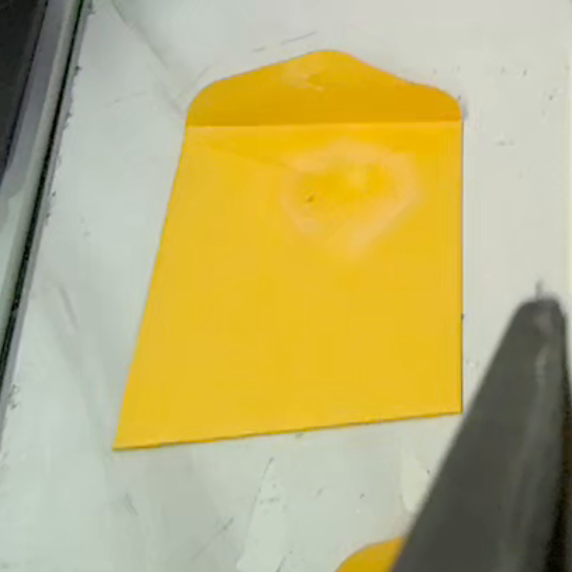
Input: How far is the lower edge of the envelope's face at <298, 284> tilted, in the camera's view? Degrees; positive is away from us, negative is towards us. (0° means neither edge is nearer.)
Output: -25
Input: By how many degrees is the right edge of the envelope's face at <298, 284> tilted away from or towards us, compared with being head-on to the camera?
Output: 4° towards us
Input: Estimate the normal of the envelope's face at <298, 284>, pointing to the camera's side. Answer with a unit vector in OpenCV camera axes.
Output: (-0.06, -0.43, -0.90)
